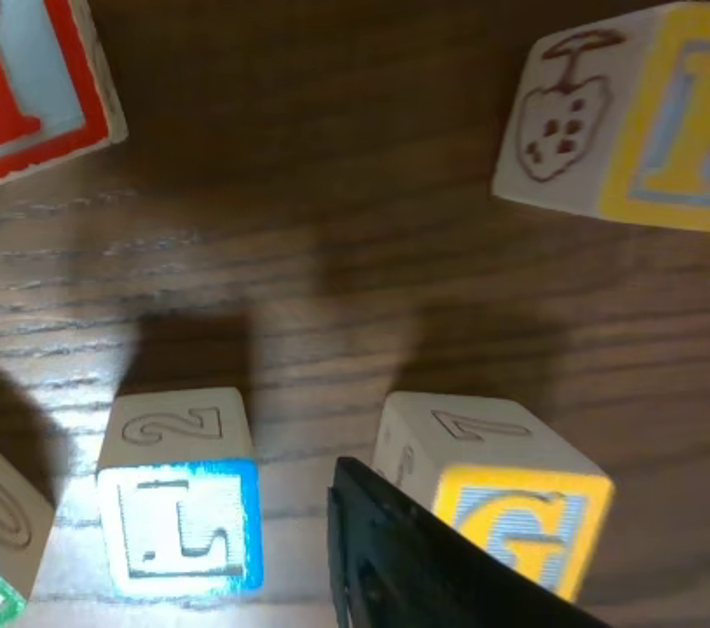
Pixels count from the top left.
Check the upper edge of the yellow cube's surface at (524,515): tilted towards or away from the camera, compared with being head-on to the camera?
towards
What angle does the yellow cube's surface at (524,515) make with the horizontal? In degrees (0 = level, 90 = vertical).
1°
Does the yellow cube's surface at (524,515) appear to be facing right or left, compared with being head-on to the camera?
right
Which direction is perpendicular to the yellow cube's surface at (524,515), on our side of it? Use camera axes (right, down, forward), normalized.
x=0.27, y=0.29, z=-0.92
